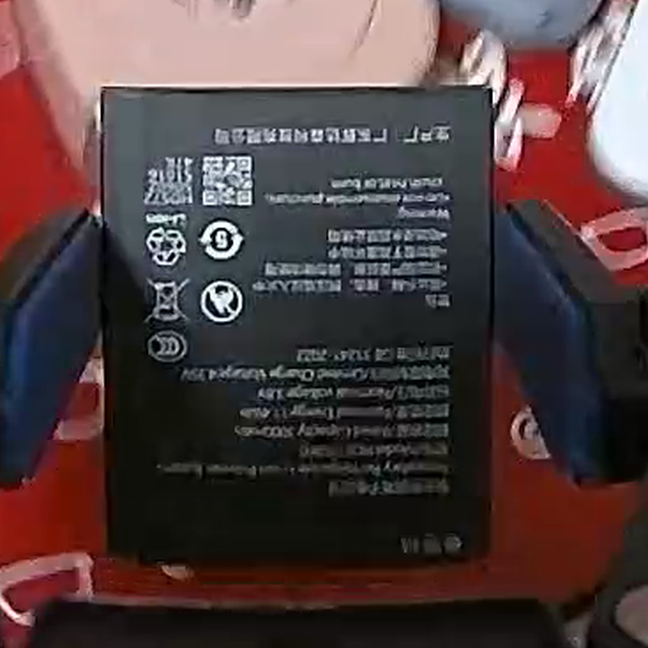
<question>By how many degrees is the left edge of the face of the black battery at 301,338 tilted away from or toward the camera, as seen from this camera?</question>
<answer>3 deg away from the camera</answer>
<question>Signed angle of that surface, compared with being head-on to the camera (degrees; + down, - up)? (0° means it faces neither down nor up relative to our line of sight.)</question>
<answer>3</answer>
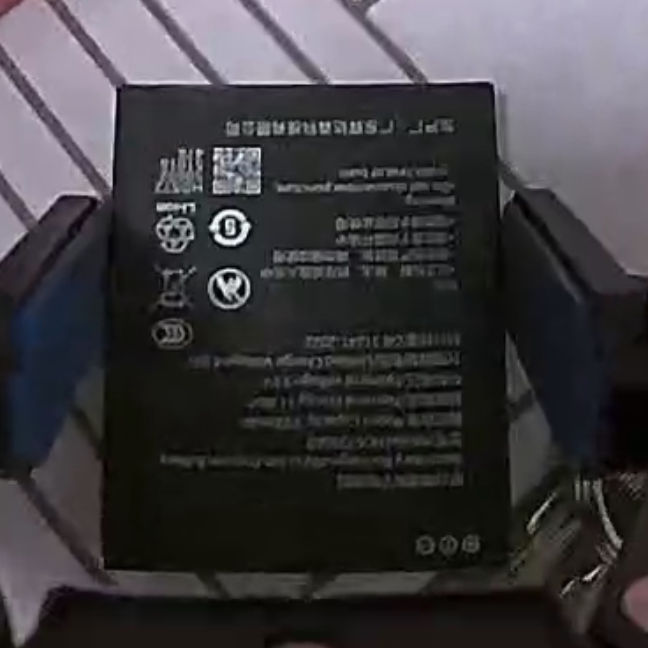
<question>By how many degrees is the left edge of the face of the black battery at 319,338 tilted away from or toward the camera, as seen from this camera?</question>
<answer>3 deg away from the camera</answer>
